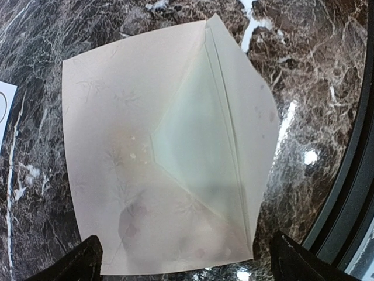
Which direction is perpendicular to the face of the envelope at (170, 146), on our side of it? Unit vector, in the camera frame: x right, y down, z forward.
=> (-0.05, -0.08, -1.00)
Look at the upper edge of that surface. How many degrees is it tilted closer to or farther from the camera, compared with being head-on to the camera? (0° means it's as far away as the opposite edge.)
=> Farther by 3°
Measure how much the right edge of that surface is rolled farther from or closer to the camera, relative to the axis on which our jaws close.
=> Closer by 4°
